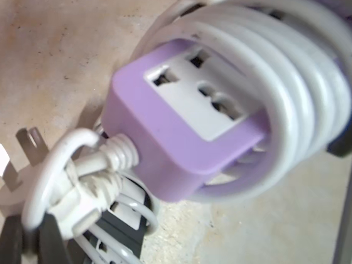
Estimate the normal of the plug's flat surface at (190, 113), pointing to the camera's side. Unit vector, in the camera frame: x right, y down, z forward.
[0.27, -0.46, -0.84]
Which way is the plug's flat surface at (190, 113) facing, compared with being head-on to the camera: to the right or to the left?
Right
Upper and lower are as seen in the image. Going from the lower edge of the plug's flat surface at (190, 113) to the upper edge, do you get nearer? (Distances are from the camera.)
No
